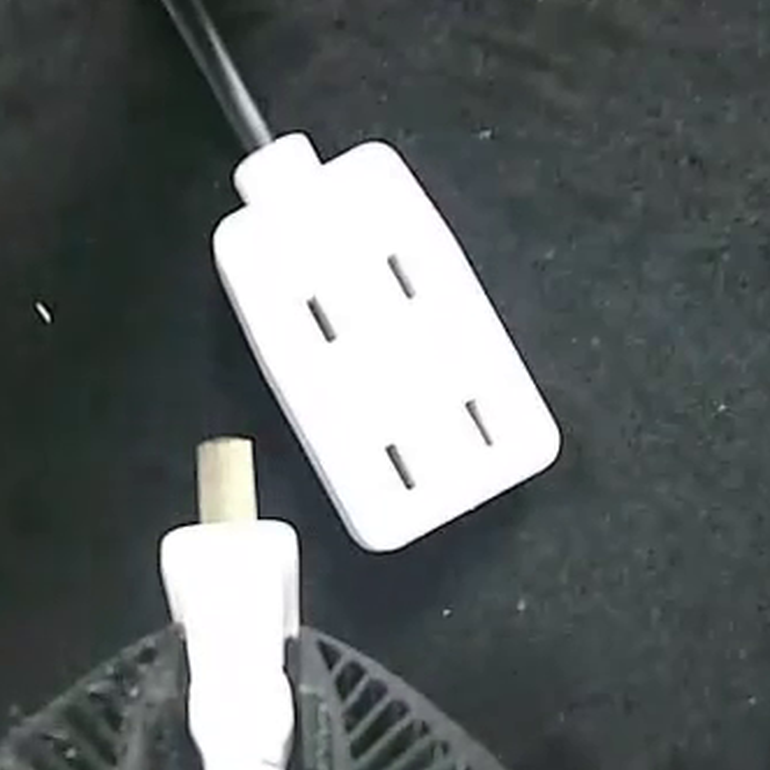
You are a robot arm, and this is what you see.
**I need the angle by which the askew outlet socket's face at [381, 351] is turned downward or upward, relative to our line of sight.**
upward by 11 degrees

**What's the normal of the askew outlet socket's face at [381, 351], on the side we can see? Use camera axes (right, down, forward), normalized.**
(0.05, -0.15, -0.99)

